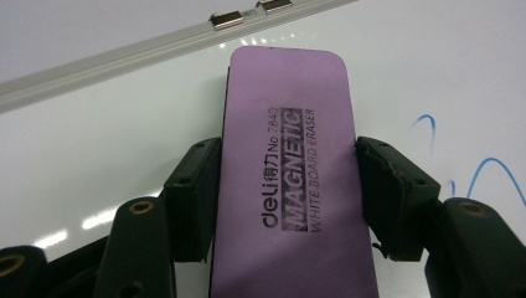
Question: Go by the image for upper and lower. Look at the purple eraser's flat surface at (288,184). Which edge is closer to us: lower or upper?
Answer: Lower.

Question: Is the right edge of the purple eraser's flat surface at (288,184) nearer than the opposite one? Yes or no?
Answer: No.

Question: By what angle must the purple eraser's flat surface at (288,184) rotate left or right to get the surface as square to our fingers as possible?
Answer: Turn it 6 degrees left.

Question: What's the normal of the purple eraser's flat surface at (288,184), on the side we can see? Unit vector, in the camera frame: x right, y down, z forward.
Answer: [0.08, -0.37, -0.92]

